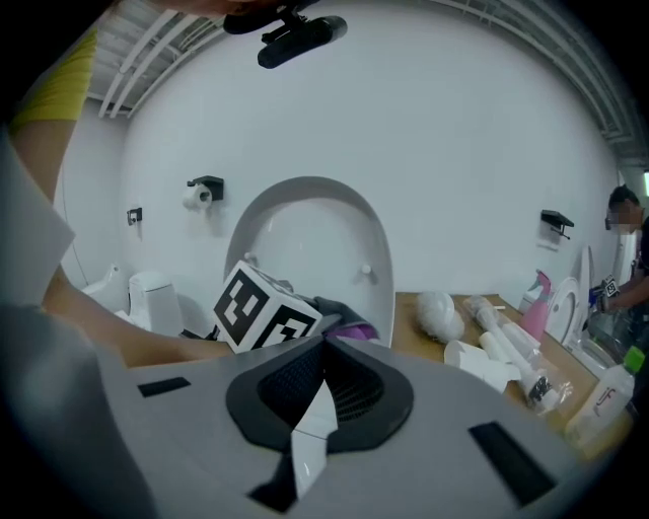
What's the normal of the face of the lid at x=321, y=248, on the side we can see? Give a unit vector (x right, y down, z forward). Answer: x=-0.31, y=0.04, z=-0.95
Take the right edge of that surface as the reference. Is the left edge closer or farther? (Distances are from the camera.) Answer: farther
